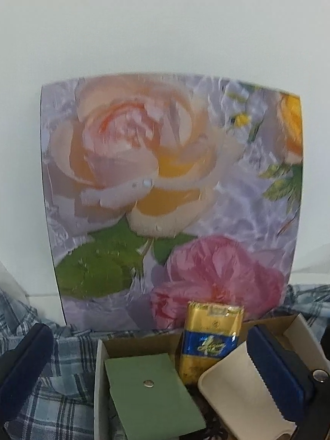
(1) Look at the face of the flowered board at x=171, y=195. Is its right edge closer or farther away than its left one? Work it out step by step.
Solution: Normal (right, down, forward): x=0.11, y=0.20, z=-0.97
Result: farther away
